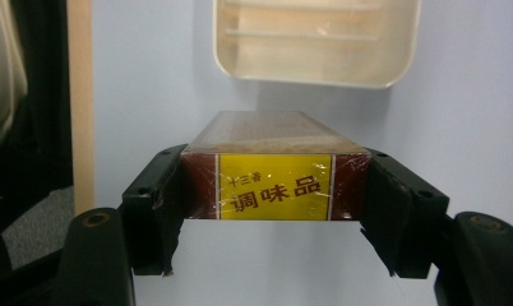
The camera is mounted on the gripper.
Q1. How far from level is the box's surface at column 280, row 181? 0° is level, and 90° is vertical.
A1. 5°

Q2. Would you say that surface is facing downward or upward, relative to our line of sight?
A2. down

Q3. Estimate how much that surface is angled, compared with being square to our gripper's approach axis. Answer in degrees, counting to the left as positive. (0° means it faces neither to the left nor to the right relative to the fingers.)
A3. 1

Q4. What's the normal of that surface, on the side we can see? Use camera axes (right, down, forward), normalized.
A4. [0.04, 0.28, -0.96]

